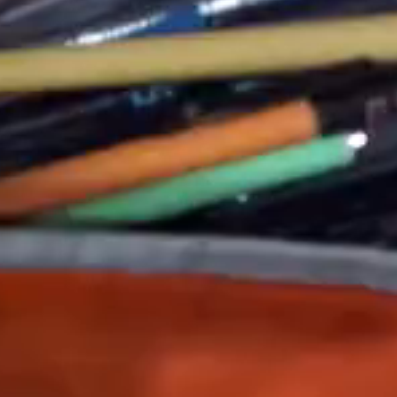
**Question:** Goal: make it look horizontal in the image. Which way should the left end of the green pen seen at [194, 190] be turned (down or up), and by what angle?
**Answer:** turn it 14° up

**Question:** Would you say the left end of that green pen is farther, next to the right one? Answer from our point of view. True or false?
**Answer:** false

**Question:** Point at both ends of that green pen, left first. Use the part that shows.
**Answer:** [40, 228] and [369, 146]

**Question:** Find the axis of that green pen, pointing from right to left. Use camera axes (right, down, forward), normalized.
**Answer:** x=-0.95, y=0.25, z=-0.18

